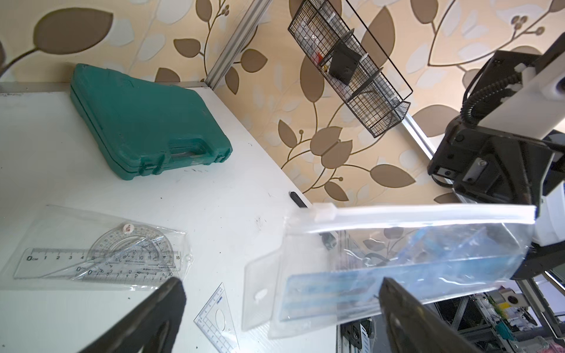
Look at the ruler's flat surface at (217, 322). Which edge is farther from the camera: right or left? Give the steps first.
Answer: Normal (right, down, forward): x=0.68, y=-0.58, z=-0.45
Result: Right.
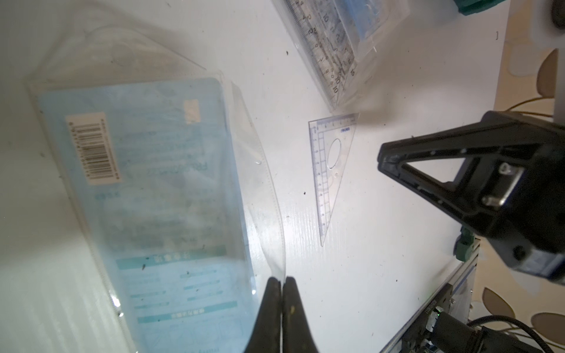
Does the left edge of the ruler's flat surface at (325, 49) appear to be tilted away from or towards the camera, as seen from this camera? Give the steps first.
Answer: Normal (right, down, forward): x=0.54, y=0.19, z=-0.82
Result: Towards.
